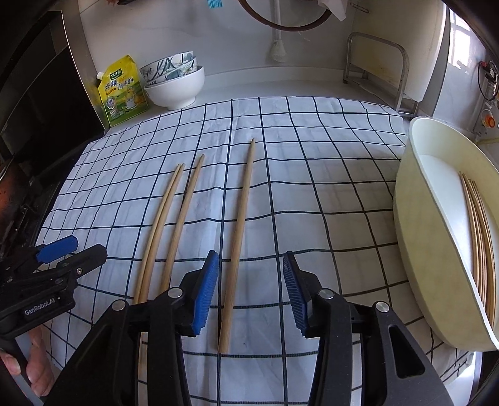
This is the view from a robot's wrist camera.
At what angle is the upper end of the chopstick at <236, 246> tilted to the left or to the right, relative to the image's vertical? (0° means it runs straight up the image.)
right by 8 degrees
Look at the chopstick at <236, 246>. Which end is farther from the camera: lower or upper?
upper
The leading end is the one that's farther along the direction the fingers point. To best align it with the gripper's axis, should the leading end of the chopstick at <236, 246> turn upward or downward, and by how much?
turn it down by 41 degrees
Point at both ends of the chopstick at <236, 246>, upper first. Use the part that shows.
<253, 138> and <222, 353>
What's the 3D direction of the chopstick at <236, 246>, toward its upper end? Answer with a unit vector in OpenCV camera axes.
(0.10, -0.79, 0.60)
